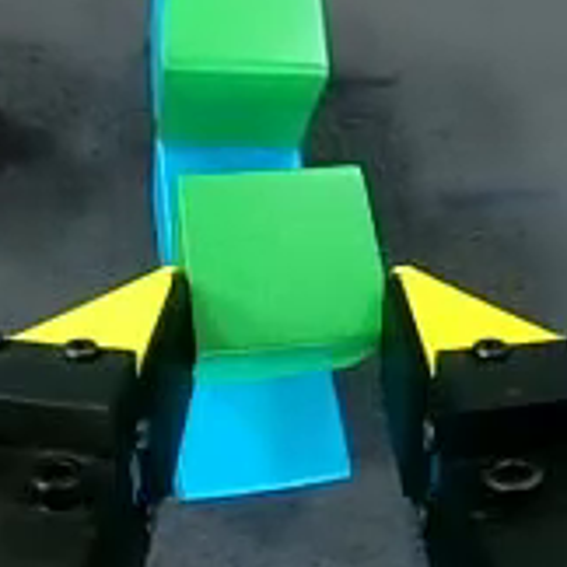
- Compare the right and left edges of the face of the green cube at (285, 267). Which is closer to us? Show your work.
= Normal (right, down, forward): [0.15, -0.17, -0.98]
Result: left
